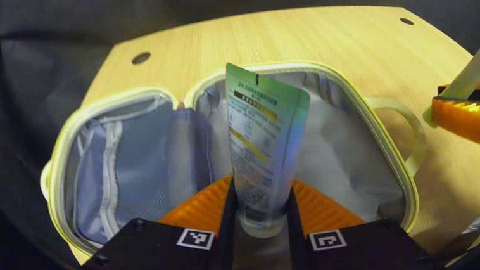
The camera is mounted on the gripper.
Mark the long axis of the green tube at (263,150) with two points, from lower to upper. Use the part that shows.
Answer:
(262,237) and (263,62)
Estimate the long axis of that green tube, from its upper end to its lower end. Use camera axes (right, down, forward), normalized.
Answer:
x=0.04, y=0.86, z=0.50
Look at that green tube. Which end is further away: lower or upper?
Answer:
lower
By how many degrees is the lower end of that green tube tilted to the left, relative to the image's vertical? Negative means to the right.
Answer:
0
